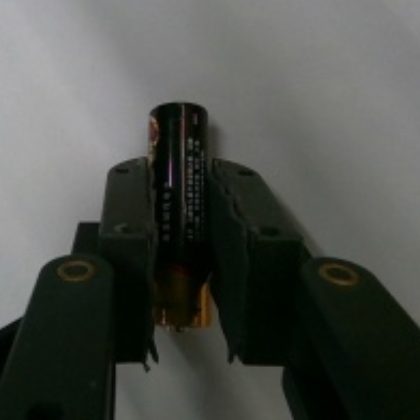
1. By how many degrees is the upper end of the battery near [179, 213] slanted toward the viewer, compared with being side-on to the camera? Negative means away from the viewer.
-8
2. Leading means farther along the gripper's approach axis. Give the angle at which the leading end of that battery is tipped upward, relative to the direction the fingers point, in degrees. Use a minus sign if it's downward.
58
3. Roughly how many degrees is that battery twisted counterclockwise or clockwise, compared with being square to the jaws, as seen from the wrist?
CCW by 2°
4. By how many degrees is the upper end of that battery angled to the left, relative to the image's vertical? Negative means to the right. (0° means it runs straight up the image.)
2
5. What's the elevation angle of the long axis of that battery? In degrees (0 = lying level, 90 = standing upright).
2°
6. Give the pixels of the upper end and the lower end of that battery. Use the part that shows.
[174, 103] and [184, 328]
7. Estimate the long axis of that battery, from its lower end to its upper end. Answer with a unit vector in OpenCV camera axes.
[-0.05, -0.99, 0.14]
